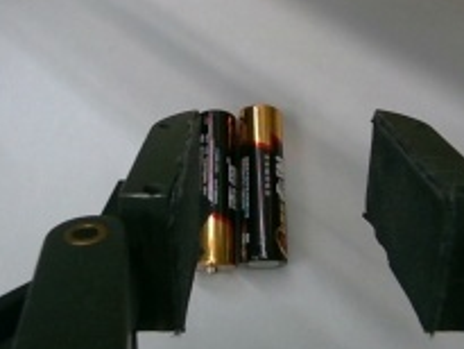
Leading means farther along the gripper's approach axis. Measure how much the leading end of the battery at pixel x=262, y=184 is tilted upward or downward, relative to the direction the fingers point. Upward by 47 degrees
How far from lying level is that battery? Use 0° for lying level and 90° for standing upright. 2 degrees
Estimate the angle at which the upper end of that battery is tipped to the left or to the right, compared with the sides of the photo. To the left by 3 degrees
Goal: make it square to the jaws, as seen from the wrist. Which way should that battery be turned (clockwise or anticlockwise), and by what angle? Turn it clockwise by 2 degrees
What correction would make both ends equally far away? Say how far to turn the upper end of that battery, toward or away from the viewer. Turn it toward the viewer by 19 degrees
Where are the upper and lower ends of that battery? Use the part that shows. x=259, y=105 and x=266, y=266
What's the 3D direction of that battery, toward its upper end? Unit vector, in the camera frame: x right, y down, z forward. (-0.02, -0.94, 0.33)
